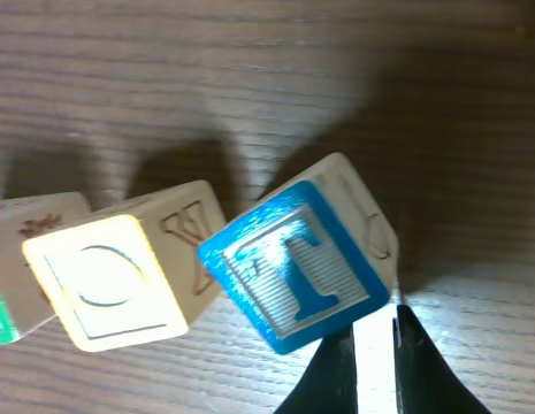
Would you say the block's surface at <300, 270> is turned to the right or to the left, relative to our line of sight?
To the left.
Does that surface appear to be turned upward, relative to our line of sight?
No.
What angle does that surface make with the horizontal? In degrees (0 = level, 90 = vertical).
6°.
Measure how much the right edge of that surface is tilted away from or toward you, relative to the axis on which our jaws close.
Toward me by 1°.
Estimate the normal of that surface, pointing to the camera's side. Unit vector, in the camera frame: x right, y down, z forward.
x=-0.27, y=0.23, z=-0.94
